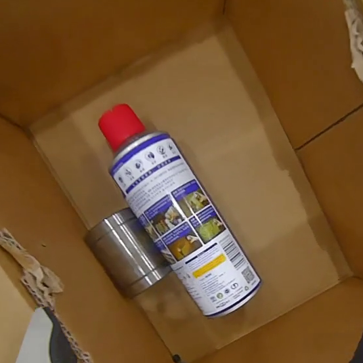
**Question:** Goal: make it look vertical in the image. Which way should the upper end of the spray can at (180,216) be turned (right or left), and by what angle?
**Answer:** turn it 33° right

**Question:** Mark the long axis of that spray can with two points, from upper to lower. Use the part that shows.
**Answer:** (110,109) and (239,307)

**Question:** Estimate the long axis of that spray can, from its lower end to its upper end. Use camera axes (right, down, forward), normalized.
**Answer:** [-0.54, -0.83, 0.16]

